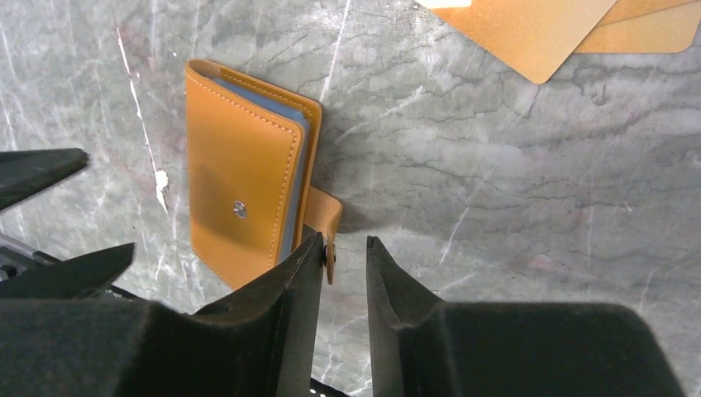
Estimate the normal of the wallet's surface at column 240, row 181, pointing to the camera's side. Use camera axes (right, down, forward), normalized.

(-0.56, 0.32, -0.76)

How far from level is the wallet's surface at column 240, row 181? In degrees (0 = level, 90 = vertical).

7°.

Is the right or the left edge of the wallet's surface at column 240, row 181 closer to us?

Right.

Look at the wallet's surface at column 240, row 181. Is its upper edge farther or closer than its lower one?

Closer.

